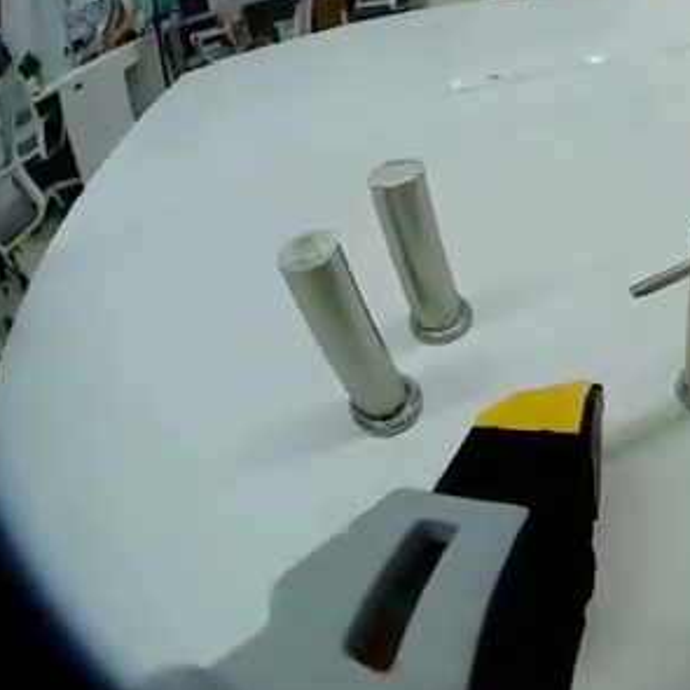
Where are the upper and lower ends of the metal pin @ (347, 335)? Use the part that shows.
(300, 235) and (405, 429)
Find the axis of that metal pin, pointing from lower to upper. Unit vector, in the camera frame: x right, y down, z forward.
[-0.39, -0.68, -0.62]
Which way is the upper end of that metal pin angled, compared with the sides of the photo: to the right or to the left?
Left
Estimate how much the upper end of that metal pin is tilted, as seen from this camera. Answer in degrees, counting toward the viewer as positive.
39
